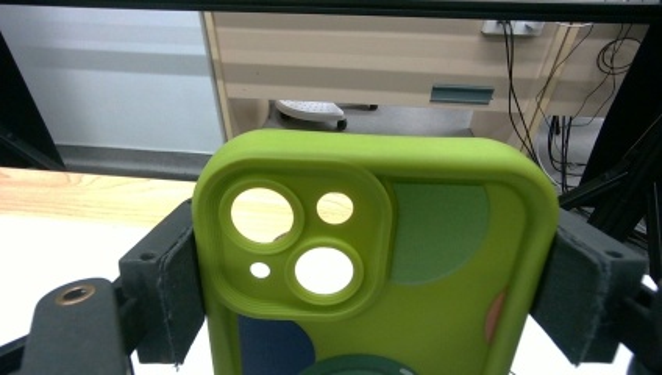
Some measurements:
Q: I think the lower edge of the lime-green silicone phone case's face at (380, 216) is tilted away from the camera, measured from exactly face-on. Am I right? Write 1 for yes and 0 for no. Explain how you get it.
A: Normal (right, down, forward): (0.01, 0.36, -0.93)
Result: 1
